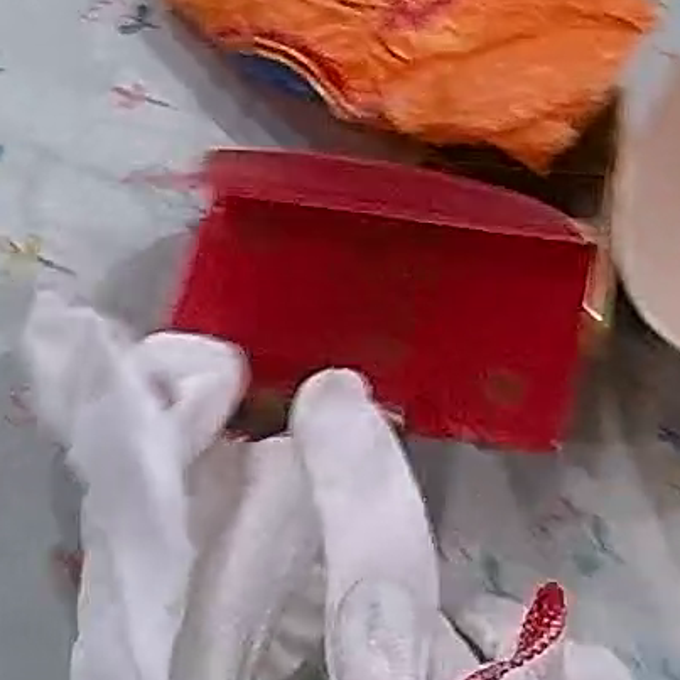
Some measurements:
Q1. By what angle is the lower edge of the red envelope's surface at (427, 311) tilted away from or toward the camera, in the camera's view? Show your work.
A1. Normal (right, down, forward): [0.02, 0.02, -1.00]
Result: 0°

